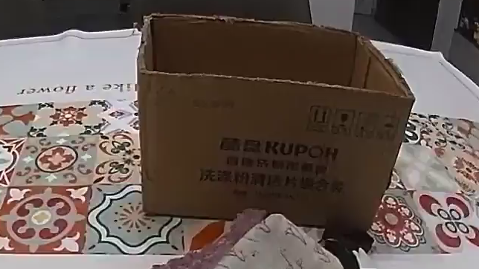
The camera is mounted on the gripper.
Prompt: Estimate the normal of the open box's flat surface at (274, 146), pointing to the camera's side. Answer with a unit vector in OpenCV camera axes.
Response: x=0.06, y=0.55, z=-0.83

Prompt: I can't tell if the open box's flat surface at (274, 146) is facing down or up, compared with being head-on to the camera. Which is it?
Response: down

